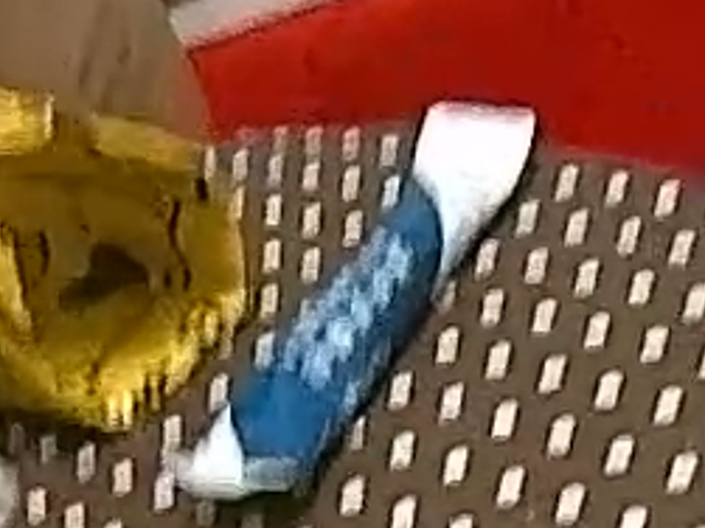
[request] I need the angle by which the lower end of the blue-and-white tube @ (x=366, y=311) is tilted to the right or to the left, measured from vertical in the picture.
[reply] 36° left.
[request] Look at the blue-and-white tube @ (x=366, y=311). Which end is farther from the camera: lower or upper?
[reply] Upper.
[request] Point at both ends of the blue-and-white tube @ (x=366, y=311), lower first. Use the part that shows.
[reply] (x=220, y=519) and (x=516, y=106)
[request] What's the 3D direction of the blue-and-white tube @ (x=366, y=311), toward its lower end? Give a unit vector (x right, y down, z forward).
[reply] x=-0.45, y=0.61, z=-0.65
